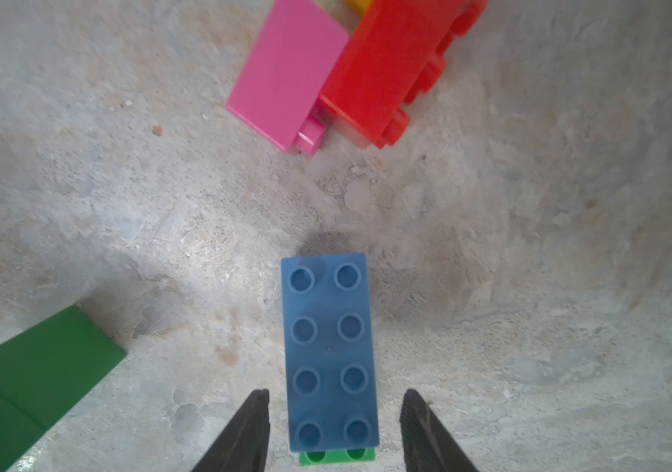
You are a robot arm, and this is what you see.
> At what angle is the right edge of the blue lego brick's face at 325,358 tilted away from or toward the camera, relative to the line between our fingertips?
4 deg toward the camera
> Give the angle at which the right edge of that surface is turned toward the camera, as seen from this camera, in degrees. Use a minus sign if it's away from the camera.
6
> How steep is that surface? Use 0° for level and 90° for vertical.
22 deg
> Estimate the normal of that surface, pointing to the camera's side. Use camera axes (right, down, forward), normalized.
x=-0.07, y=-0.11, z=-0.99
